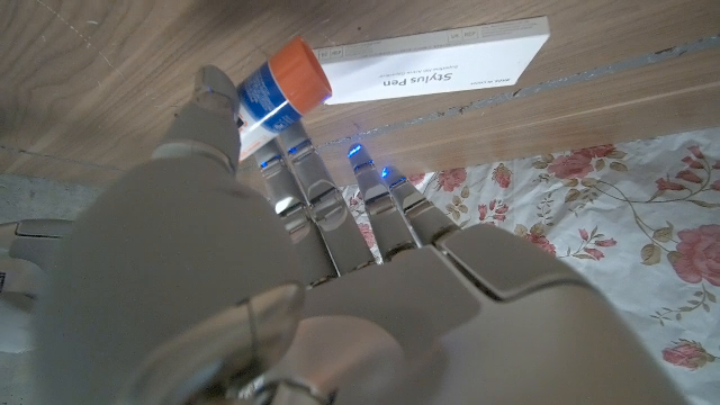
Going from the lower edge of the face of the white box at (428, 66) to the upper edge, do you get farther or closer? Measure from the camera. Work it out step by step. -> Normal (right, down, forward): (0.01, 0.98, -0.20)
Result: Closer
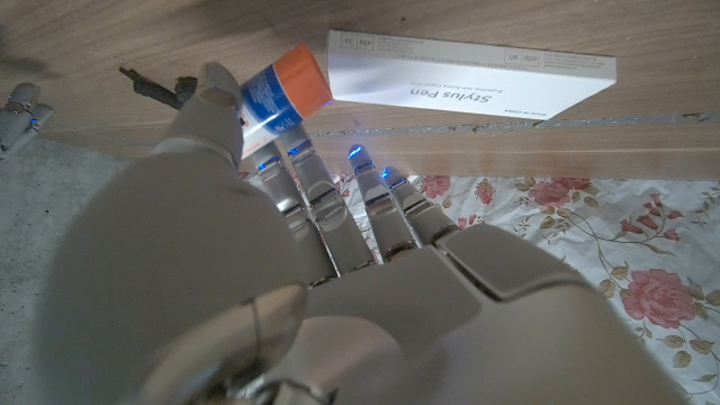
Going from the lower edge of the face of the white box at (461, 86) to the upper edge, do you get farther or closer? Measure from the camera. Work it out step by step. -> Normal (right, down, forward): (-0.09, 0.99, -0.13)
Result: Closer
